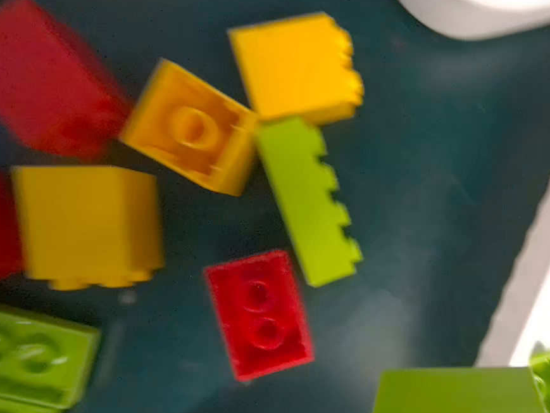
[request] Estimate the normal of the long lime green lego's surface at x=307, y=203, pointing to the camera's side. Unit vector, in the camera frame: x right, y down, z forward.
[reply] (-0.15, 0.01, -0.99)
